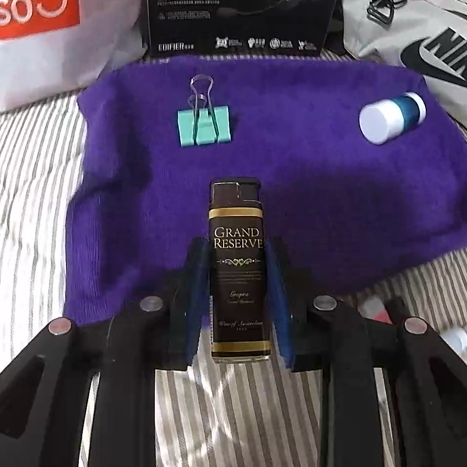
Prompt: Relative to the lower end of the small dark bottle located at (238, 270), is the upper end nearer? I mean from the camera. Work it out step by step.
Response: Ends: upper (235, 178); lower (241, 362)
Axis, lower to upper (right, down, forward): x=-0.03, y=-0.95, z=0.30
Result: No.

